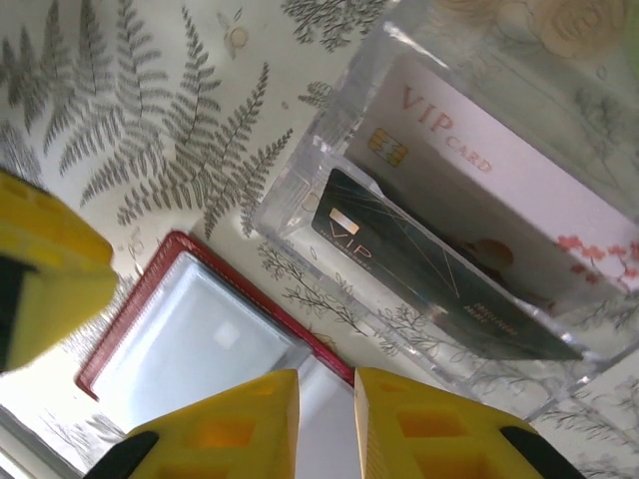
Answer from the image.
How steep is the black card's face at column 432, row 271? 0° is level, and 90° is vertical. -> 56 degrees
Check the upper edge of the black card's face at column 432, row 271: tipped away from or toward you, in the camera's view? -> toward
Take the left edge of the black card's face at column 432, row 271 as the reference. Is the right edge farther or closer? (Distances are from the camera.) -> closer
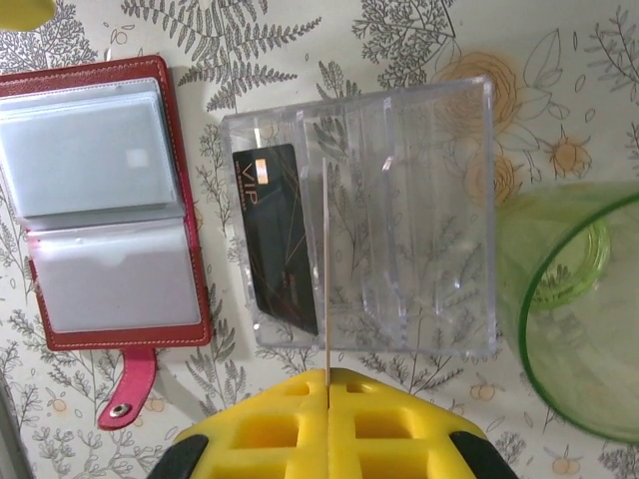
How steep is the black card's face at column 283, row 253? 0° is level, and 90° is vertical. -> 26 degrees
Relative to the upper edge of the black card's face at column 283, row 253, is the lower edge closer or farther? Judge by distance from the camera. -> farther
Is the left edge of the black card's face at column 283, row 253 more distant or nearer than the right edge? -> more distant
